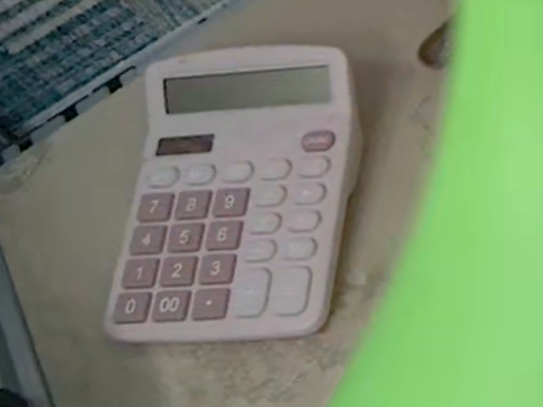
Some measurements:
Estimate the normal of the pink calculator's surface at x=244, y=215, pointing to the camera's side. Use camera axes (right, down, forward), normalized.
[-0.53, -0.33, -0.78]
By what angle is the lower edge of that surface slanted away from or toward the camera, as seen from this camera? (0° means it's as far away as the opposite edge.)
23 degrees toward the camera
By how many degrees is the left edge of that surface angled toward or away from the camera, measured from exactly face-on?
36 degrees away from the camera
